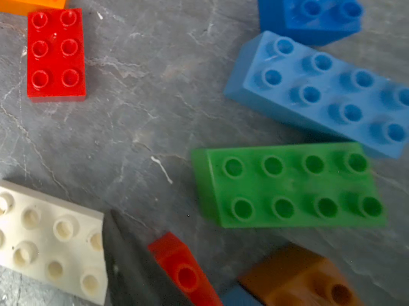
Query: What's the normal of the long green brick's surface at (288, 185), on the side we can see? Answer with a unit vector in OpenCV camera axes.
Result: [0.37, -0.06, -0.93]
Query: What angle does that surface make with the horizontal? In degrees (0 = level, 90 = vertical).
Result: 4 degrees
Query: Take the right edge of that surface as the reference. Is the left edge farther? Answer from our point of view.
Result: no
